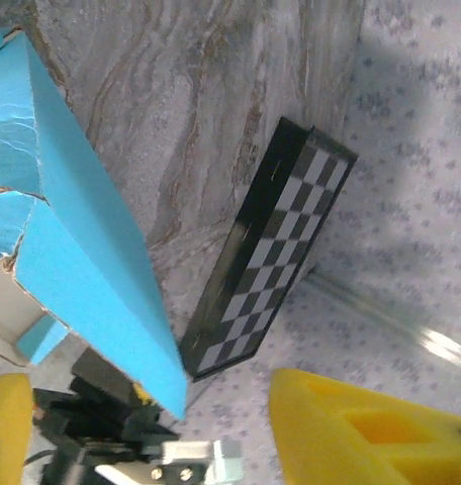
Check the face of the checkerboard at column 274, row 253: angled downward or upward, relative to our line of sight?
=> down
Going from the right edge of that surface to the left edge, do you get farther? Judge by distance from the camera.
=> no
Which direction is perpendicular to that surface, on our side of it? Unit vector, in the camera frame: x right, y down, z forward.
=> [0.77, 0.45, -0.45]
